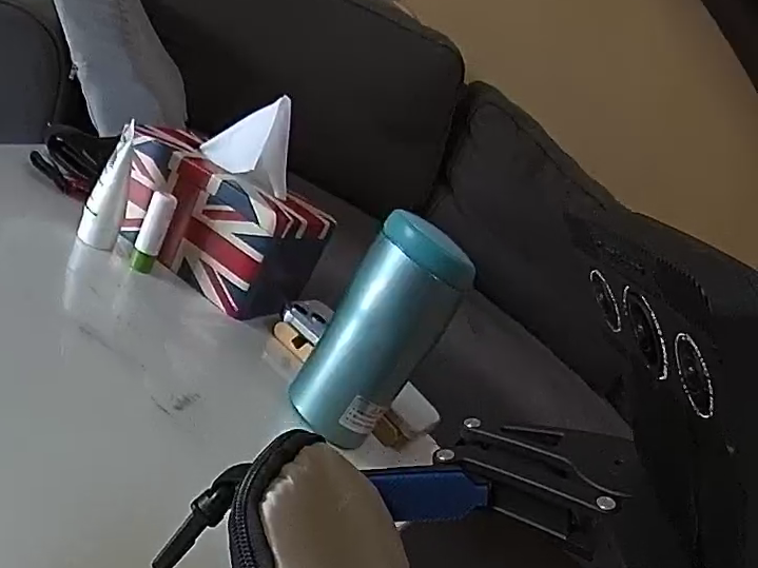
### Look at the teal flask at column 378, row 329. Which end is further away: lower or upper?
Lower

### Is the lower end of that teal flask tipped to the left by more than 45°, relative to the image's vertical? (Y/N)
N

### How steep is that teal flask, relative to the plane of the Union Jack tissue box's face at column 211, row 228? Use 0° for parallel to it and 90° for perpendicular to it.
0°

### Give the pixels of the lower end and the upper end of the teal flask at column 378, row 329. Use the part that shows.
column 319, row 433 and column 430, row 223

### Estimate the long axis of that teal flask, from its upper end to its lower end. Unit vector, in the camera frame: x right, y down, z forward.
(-0.48, 0.85, 0.24)

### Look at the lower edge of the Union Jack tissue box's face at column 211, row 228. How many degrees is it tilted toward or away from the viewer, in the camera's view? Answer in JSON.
{"direction": "away", "degrees": 4}

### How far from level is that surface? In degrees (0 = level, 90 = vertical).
89°

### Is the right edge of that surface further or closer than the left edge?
Closer

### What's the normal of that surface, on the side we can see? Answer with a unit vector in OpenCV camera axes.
(-0.32, 0.08, -0.94)

